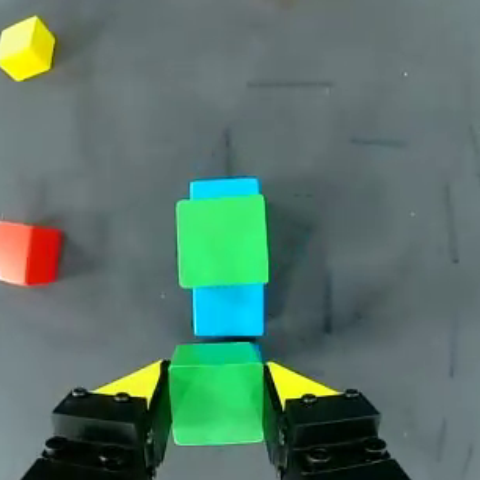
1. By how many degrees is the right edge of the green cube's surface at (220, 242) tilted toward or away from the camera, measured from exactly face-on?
4° toward the camera
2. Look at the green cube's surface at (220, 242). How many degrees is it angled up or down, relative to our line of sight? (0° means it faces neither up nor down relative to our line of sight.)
3° up
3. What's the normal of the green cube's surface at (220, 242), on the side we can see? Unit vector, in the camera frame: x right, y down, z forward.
x=-0.01, y=-0.06, z=-1.00
